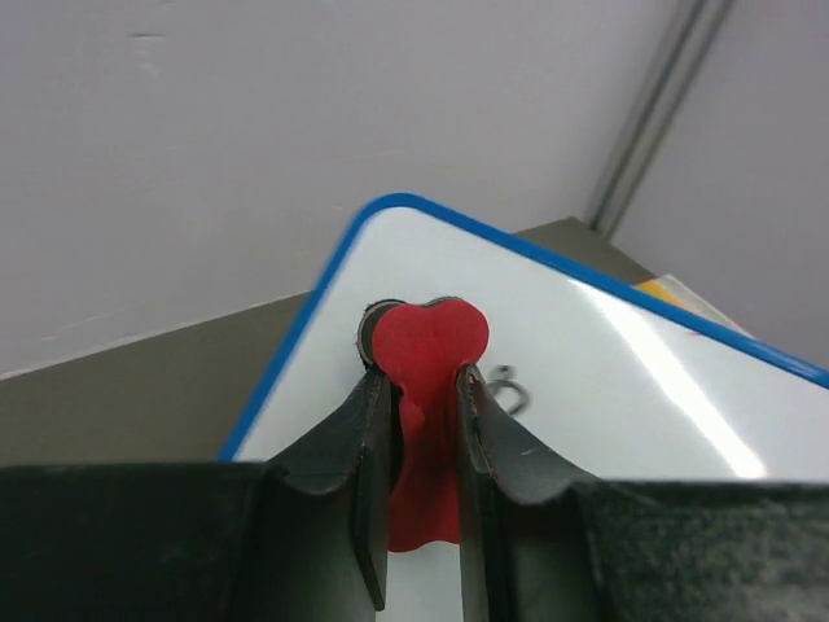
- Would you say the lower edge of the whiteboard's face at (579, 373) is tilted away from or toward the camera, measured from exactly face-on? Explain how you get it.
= Normal (right, down, forward): x=-0.10, y=-0.31, z=-0.95
Result: toward
